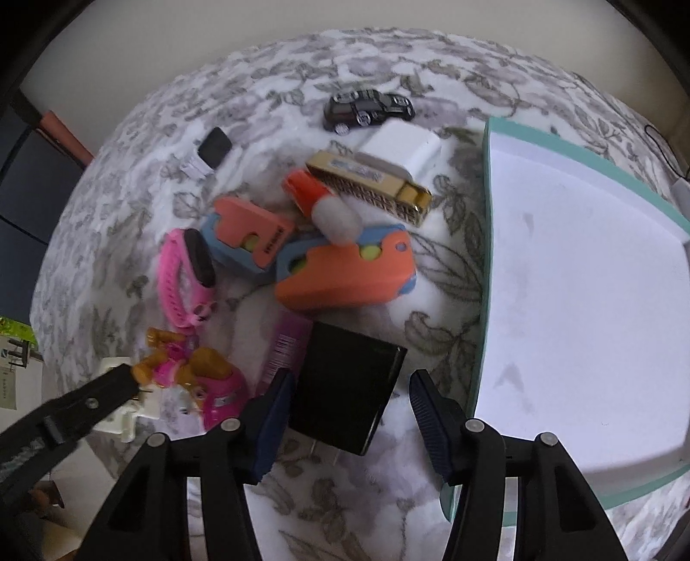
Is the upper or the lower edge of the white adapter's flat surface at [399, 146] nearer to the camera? lower
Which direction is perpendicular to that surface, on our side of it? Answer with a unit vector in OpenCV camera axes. [-0.15, -0.35, -0.93]
